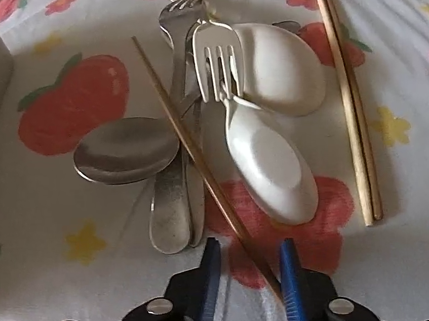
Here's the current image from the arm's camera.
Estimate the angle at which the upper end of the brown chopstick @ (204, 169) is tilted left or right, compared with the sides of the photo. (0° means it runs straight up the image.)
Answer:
30° left.
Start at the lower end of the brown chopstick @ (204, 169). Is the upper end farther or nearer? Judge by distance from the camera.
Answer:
Farther.
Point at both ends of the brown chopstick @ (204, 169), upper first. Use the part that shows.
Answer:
(132, 37) and (282, 299)
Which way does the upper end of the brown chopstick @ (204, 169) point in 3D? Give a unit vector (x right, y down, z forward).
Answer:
(-0.47, -0.78, 0.42)
